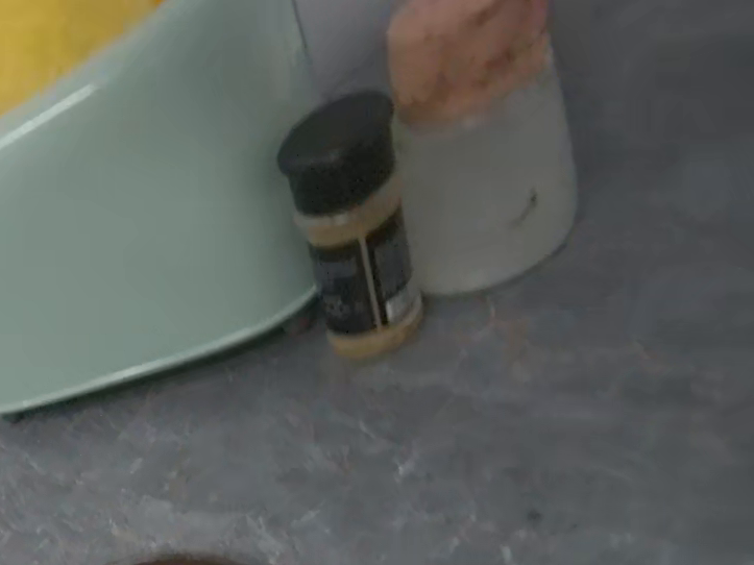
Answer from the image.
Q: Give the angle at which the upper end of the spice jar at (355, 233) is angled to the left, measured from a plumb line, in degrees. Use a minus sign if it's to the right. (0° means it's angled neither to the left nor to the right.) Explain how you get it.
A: Ends: upper (334, 100); lower (374, 355)
Axis, lower to upper (right, down, forward): x=-0.20, y=-0.80, z=-0.56
Up: x=-0.22, y=-0.80, z=-0.56
Result: -1
